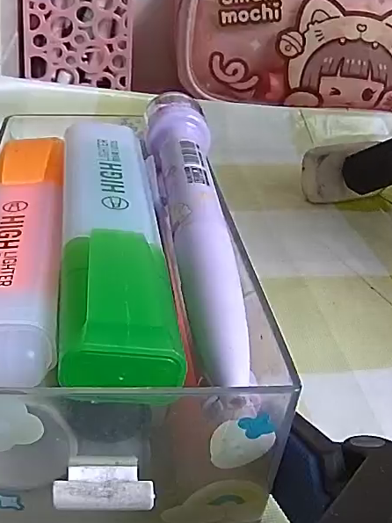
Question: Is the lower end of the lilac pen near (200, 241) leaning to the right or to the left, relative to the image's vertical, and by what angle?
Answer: Right by 12 deg.

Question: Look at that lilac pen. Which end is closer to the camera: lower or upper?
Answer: Lower.

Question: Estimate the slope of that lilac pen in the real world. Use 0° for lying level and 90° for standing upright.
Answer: 6 deg.

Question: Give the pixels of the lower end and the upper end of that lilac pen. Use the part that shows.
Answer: (231, 390) and (166, 93)

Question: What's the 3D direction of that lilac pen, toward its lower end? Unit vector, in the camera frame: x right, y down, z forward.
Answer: (0.12, 0.59, -0.80)

